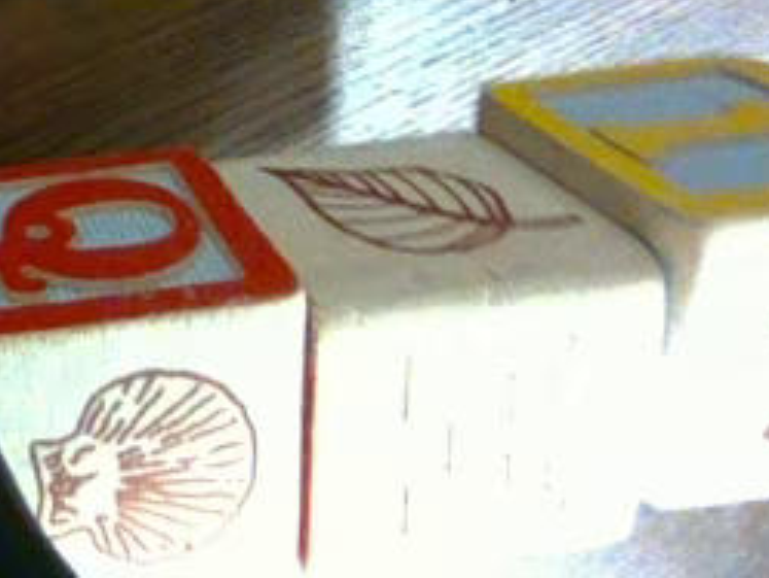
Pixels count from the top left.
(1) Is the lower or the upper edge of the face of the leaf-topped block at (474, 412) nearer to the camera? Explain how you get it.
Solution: Normal (right, down, forward): [0.51, 0.46, -0.73]
Result: Upper.
